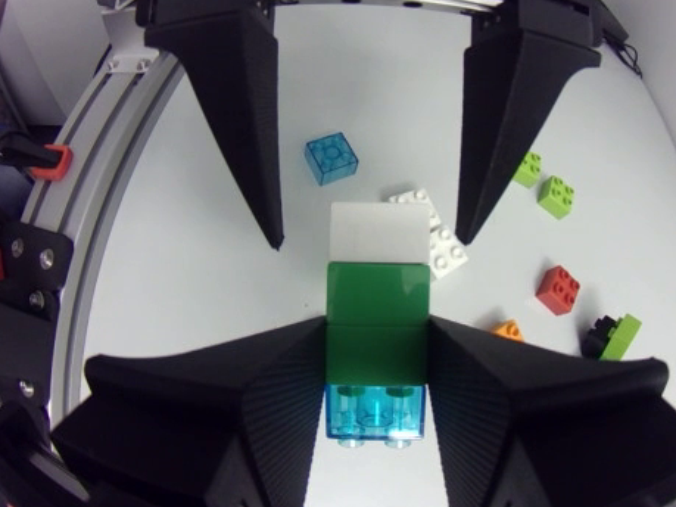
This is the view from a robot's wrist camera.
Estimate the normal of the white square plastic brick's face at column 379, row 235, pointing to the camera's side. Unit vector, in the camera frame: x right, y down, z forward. [-0.10, -0.11, -0.99]
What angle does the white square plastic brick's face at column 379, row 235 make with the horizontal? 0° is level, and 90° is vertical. 18°
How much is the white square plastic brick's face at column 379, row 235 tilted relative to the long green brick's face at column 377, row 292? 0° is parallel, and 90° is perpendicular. 1°
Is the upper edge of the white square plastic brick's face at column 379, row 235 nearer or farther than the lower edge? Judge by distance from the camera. Farther
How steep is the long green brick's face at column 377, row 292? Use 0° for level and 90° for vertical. 17°
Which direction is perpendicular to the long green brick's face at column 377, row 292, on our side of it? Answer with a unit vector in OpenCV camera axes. [-0.10, -0.12, -0.99]
